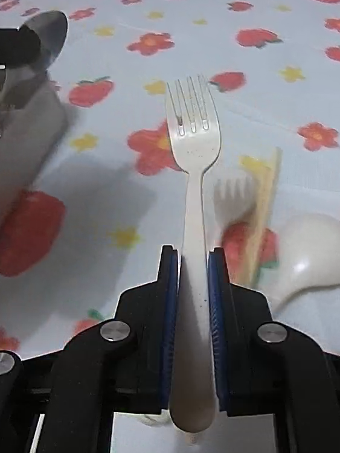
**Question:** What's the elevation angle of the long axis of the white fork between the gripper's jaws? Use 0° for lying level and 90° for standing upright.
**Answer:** 5°

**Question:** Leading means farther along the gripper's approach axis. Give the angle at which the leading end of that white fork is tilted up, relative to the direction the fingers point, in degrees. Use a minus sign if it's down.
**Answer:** 28

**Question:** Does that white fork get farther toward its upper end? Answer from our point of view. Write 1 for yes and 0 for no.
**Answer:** 1

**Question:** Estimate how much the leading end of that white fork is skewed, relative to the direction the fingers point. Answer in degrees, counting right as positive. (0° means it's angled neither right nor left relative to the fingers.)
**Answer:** 1

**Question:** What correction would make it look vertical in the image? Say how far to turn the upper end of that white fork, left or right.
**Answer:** turn it left by 1°

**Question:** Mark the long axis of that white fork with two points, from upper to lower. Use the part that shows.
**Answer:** (196, 75) and (192, 432)

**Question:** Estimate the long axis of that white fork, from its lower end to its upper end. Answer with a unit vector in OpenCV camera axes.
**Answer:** [0.05, -0.79, 0.62]

